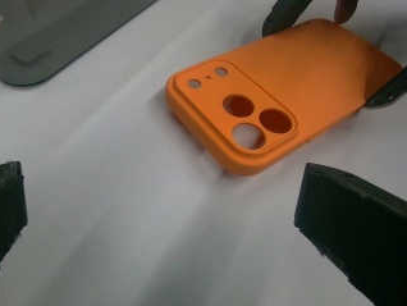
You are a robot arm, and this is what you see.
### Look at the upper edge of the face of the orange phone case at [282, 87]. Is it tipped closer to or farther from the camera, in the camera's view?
Farther from the camera

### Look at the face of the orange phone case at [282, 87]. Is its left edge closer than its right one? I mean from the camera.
Yes

